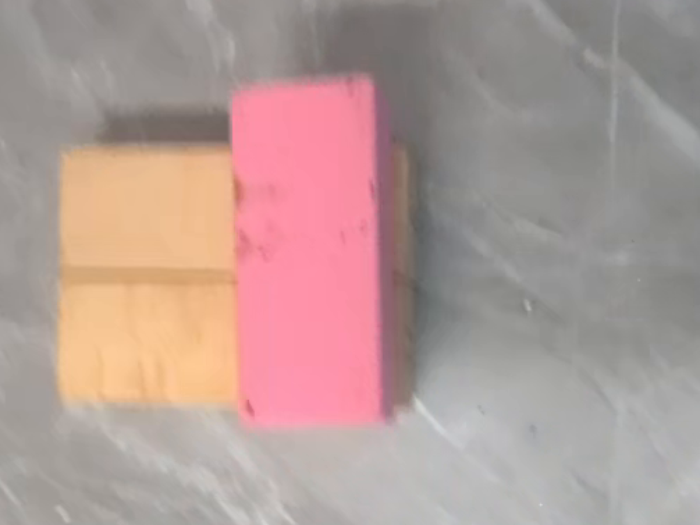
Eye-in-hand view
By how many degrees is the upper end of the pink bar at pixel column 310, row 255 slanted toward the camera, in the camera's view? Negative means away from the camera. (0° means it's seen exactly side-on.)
-8

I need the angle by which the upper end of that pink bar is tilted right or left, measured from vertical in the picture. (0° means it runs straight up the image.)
0°.

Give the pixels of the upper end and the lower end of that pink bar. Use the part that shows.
column 311, row 75 and column 309, row 426

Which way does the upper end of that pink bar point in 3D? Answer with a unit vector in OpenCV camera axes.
x=0.01, y=-0.99, z=0.13

